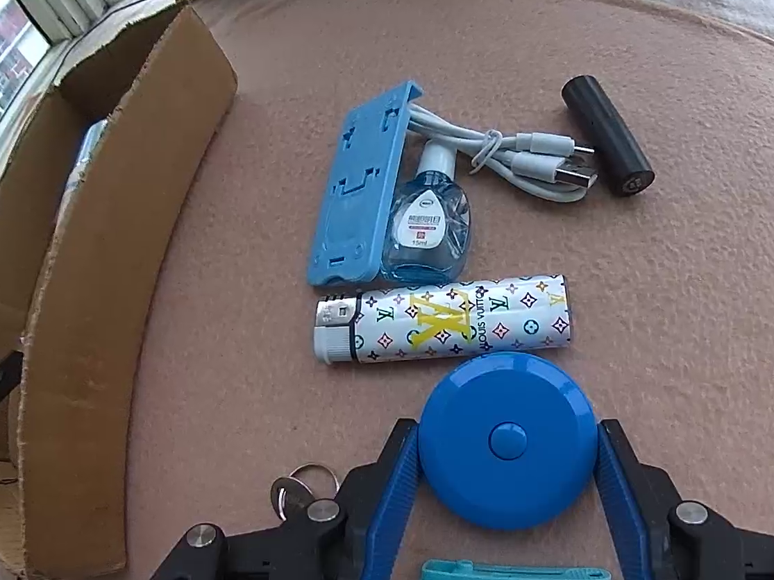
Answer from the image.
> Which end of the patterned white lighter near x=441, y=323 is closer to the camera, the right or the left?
right
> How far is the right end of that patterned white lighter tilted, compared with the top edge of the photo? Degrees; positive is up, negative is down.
5
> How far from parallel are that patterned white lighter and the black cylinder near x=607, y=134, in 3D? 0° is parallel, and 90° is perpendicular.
79 degrees
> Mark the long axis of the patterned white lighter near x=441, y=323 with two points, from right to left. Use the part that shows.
x=571, y=311 and x=313, y=335
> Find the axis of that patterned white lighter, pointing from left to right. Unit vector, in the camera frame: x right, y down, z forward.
(0.96, -0.10, -0.26)
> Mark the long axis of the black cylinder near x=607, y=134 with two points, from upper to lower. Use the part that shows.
x=575, y=76 and x=636, y=194
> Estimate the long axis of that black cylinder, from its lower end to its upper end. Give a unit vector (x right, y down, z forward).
(-0.20, -0.91, 0.36)
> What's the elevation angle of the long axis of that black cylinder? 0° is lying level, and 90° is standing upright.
3 degrees
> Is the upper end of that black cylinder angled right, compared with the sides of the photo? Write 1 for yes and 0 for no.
0
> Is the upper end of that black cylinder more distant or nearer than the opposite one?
more distant
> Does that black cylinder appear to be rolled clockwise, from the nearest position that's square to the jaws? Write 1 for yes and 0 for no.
0
